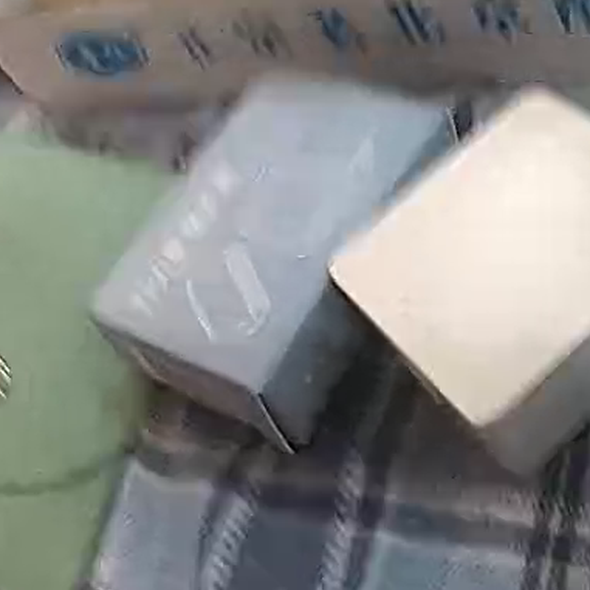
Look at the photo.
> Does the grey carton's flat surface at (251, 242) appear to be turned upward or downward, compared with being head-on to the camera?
Upward.
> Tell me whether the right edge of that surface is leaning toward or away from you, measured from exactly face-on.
Toward me.
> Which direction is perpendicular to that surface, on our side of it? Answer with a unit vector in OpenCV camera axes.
(-0.41, -0.54, -0.73)
